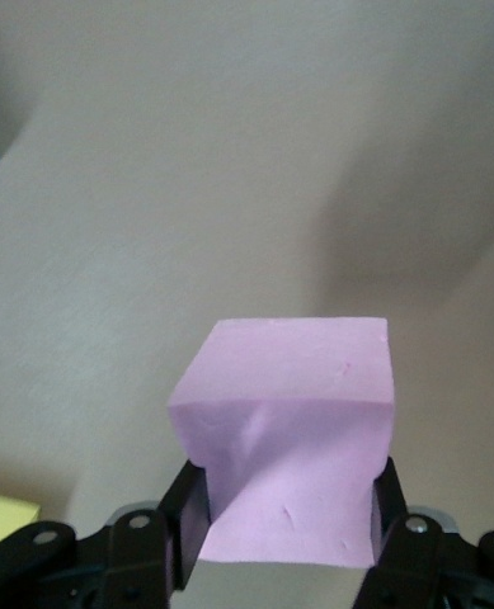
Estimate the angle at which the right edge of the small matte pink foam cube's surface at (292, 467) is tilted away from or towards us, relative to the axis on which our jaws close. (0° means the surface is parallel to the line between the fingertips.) 5° towards
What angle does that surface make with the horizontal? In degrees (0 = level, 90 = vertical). 11°
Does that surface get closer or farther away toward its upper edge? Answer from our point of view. Closer
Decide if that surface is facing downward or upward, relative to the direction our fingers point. Down
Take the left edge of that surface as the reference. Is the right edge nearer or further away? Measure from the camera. Nearer
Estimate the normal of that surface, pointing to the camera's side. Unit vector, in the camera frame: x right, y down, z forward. [-0.22, 0.41, -0.89]
